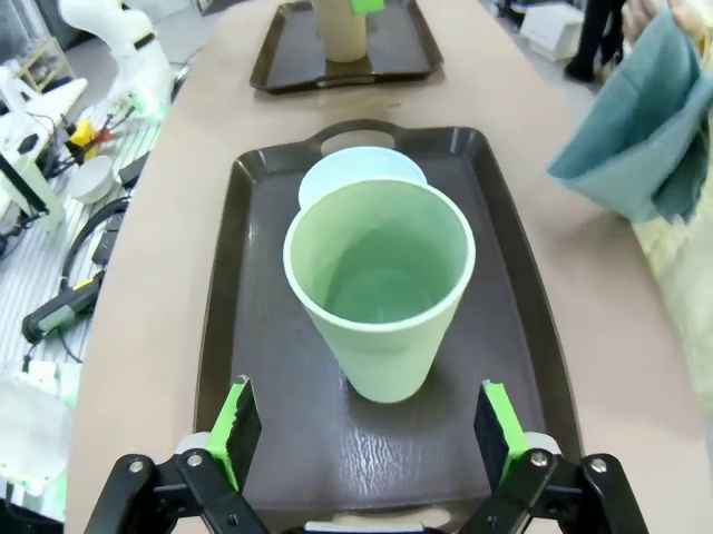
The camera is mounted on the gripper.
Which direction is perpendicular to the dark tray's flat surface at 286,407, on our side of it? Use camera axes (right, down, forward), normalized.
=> [-0.09, -0.53, -0.84]
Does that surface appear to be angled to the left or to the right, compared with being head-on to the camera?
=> Left.
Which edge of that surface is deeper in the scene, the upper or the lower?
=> Upper.
